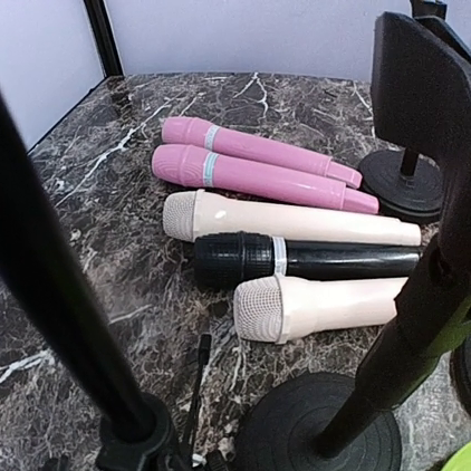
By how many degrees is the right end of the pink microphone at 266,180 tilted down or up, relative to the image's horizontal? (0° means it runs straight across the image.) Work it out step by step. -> Ends: right 378,206; left 152,161
Result: 11° down
